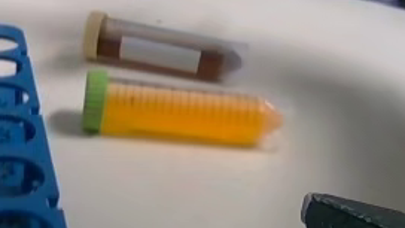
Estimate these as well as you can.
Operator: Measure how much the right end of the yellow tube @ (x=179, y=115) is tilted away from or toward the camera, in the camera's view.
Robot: 7° away
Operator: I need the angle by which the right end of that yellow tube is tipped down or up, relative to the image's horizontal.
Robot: 6° down
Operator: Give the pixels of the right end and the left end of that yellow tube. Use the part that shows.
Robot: (x=281, y=126) and (x=83, y=104)
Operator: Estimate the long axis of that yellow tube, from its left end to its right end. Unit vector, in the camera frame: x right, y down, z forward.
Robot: x=0.98, y=0.12, z=0.15
